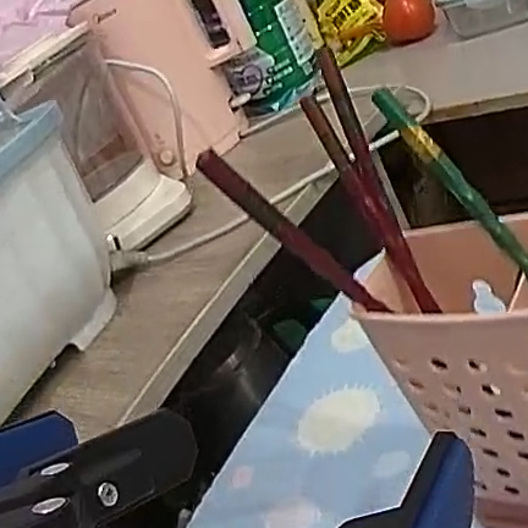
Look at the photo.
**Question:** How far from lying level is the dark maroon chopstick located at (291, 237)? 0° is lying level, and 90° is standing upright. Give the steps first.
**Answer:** Ends: left (199, 155); right (386, 317)
Axis, right to left (right, down, forward): [-0.69, -0.53, -0.49]
Up: [-0.48, -0.79, -0.39]
Result: 70°.

